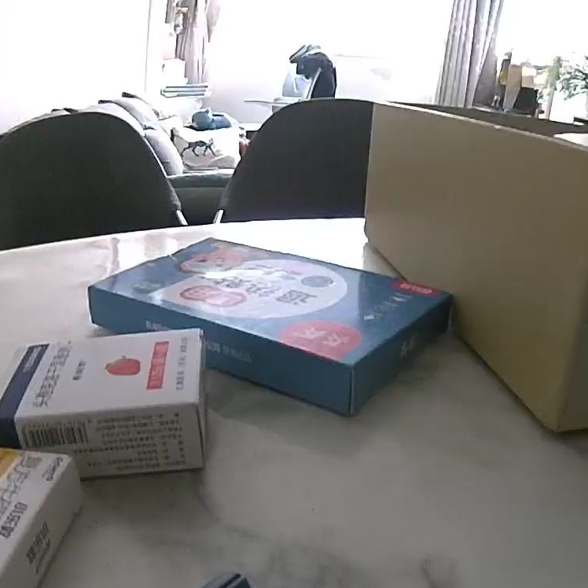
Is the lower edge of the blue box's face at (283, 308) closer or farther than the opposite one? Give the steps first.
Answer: Normal (right, down, forward): [0.01, -0.93, -0.36]
Result: Closer
